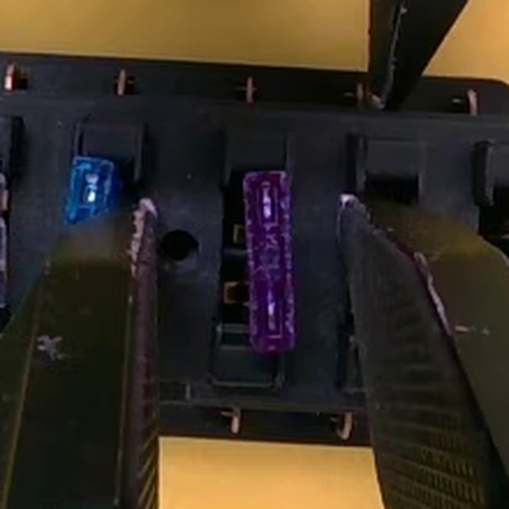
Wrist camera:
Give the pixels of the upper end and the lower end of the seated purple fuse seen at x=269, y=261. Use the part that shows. x=265, y=171 and x=273, y=352
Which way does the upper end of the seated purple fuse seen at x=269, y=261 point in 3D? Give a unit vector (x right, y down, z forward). x=-0.03, y=-0.99, z=0.13
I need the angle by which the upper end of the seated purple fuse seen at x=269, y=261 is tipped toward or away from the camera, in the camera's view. Away from the camera by 7°.
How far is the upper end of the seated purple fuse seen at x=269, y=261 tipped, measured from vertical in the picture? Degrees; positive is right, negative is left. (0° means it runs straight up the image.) -2
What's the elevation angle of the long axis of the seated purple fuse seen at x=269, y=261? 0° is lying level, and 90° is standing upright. 8°.
